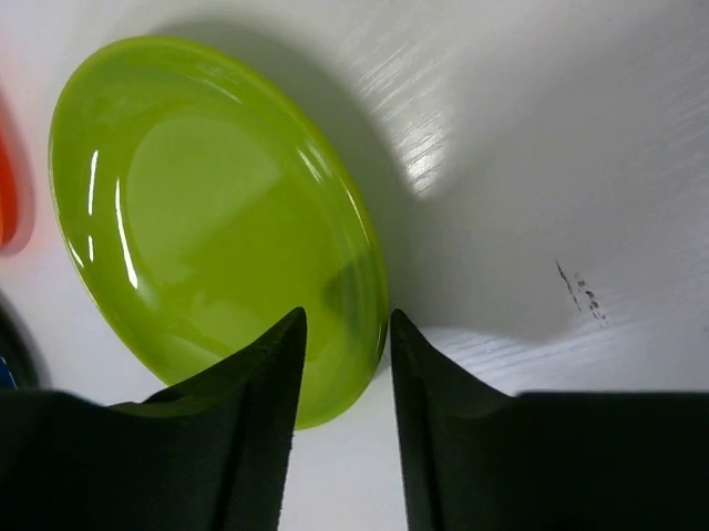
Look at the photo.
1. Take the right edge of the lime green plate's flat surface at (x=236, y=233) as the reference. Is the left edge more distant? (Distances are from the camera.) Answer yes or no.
Yes
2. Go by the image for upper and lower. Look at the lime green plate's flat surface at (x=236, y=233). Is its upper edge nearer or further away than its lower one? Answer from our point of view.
Nearer
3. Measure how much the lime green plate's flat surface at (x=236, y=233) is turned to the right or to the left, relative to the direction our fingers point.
26 deg to the left
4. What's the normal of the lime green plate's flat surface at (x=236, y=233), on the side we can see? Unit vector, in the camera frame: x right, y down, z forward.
x=-0.44, y=0.41, z=-0.80
